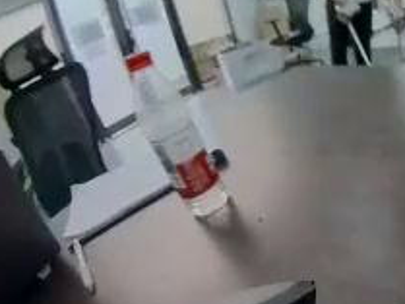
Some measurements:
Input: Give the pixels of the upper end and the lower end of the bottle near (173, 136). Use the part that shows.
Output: (136, 53) and (216, 212)
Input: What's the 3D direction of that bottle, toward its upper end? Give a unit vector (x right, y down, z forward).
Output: x=-0.44, y=-0.85, z=-0.28
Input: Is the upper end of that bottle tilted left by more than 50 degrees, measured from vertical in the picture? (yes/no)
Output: no
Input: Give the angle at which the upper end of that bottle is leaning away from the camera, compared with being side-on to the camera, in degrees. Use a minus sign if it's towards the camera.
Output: -12
